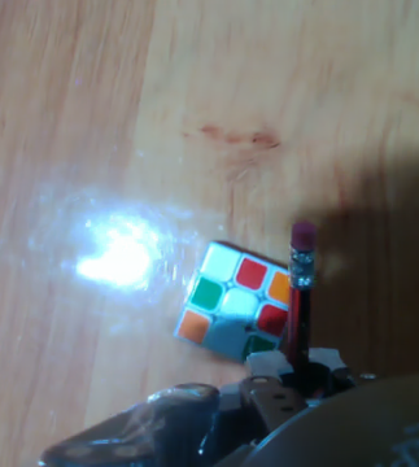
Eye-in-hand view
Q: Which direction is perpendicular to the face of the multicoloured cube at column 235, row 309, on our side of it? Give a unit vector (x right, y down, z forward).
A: x=0.03, y=-0.01, z=-1.00
